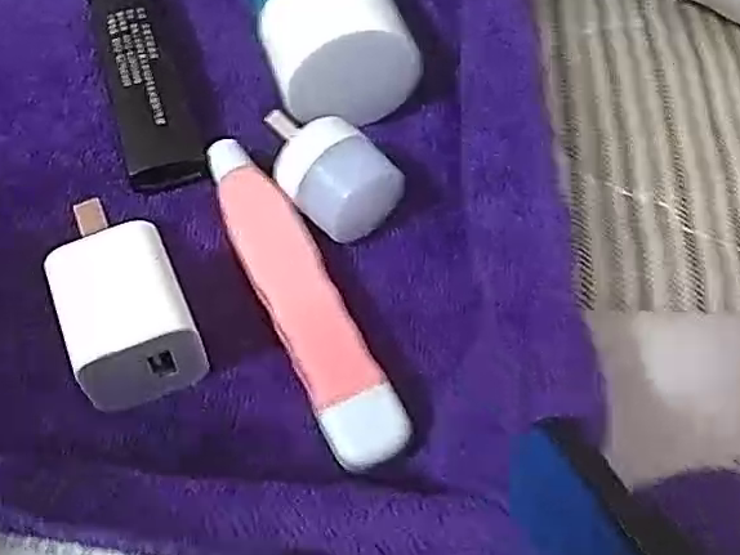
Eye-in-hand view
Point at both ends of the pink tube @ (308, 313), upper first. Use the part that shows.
(232, 164) and (383, 462)
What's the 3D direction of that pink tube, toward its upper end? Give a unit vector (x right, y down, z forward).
[-0.45, -0.78, 0.43]
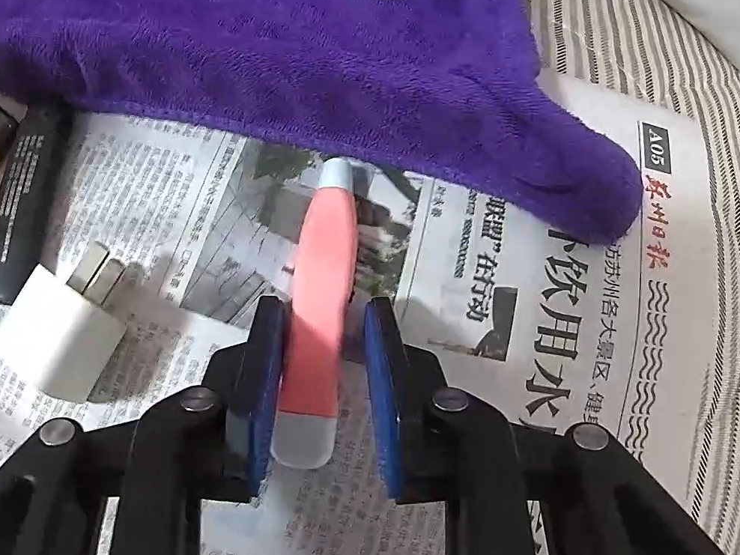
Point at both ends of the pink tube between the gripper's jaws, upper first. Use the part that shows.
(336, 157) and (298, 469)
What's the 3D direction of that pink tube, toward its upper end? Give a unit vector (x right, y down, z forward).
[0.06, -0.91, 0.41]
